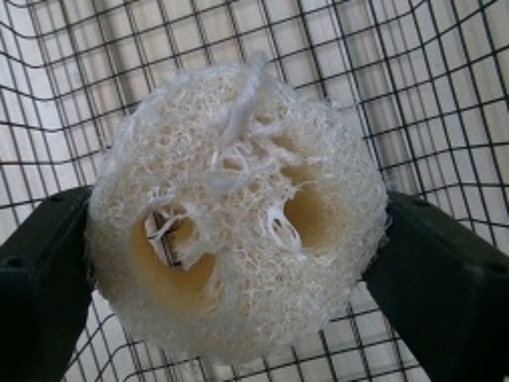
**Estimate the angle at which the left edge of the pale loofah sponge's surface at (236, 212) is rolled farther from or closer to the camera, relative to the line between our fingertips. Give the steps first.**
Normal (right, down, forward): [0.18, 0.18, -0.97]
Line between the fingertips: [0.99, 0.00, 0.16]
Result: 2° closer

